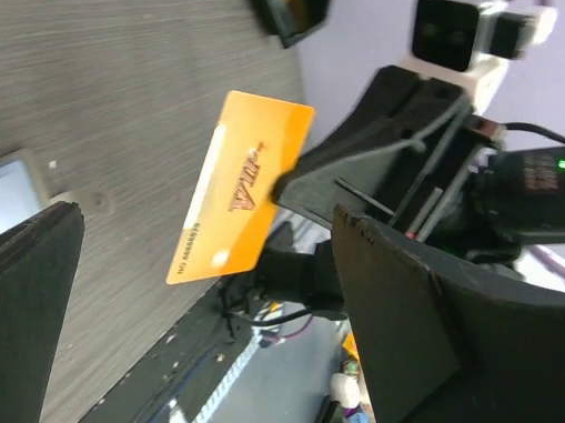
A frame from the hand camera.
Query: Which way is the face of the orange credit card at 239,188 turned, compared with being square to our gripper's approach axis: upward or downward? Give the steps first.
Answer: Normal (right, down, forward): x=0.69, y=0.47, z=-0.54
Fingers: x=-0.10, y=-0.84, z=0.54
Result: upward
